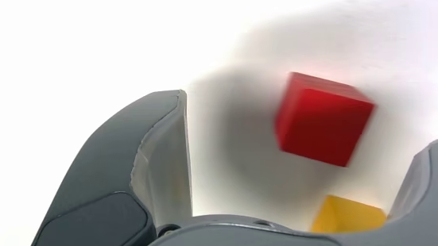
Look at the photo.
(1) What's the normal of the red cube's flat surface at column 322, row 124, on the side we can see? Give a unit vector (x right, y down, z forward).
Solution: (-0.09, 0.34, -0.93)
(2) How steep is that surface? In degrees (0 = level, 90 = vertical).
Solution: 2 degrees
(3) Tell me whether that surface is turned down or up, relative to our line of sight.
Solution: down
